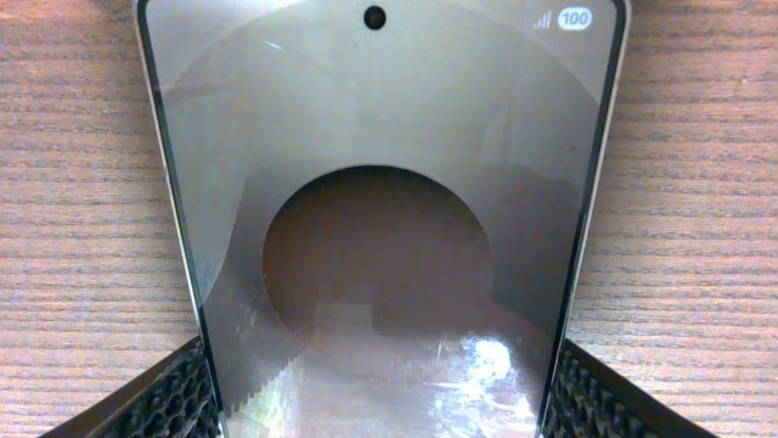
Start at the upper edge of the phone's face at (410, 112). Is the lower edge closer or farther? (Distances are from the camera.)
Farther
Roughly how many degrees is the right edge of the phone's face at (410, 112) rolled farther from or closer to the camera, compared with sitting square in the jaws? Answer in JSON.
{"direction": "farther", "degrees": 1}
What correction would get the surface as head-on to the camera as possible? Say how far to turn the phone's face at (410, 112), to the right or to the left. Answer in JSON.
{"turn": "left", "degrees": 4}
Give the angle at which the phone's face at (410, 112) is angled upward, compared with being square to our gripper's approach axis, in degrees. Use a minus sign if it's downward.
-1
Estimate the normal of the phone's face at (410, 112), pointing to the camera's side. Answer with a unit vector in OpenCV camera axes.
(0.01, 0.46, -0.89)
